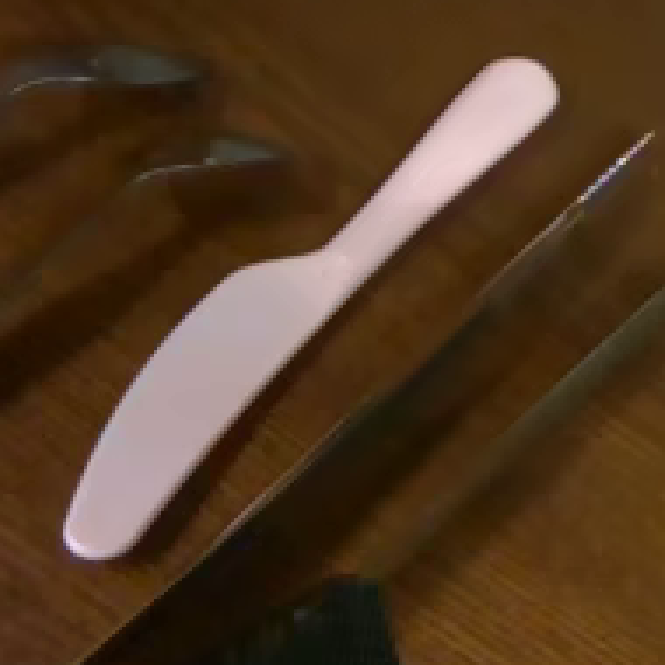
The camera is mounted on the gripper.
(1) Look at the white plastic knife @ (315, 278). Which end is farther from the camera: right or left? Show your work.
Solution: Ends: right (542, 69); left (41, 531)
Axis, left to right (right, down, forward): x=0.56, y=-0.63, z=0.54
Result: The right end.
